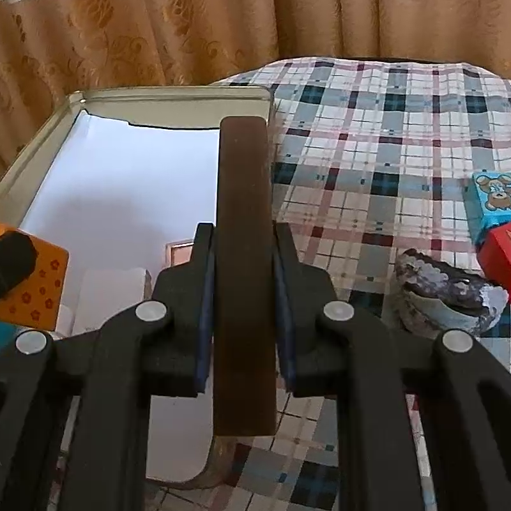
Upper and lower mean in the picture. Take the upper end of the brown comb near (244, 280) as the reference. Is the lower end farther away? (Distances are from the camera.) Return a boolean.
false
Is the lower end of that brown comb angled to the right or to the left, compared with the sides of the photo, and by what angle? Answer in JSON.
{"direction": "none", "degrees": 0}
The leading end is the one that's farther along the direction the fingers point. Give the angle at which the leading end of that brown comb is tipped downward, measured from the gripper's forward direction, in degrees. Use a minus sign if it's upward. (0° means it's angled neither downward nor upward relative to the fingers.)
-41
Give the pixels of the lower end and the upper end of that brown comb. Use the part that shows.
(244, 440) and (244, 116)
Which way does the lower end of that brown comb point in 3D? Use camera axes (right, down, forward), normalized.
(0.01, 0.96, -0.28)
